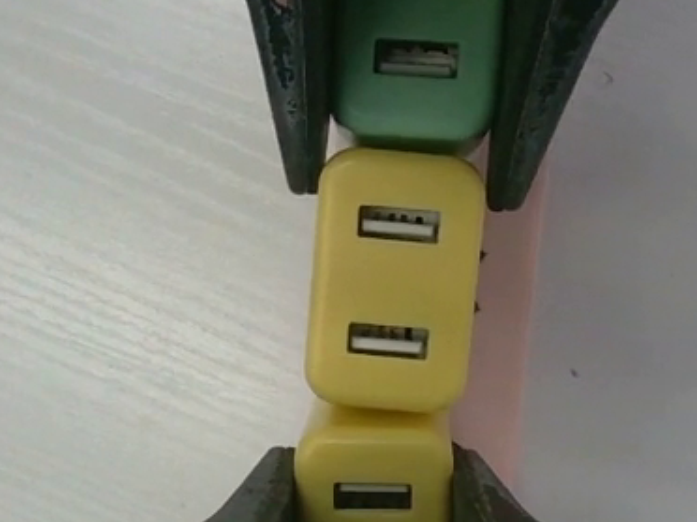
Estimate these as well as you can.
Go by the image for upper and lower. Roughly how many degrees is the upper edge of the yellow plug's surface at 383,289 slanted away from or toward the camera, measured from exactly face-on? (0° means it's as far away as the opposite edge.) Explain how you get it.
Normal (right, down, forward): x=-0.04, y=0.04, z=-1.00
Result: 4 deg toward
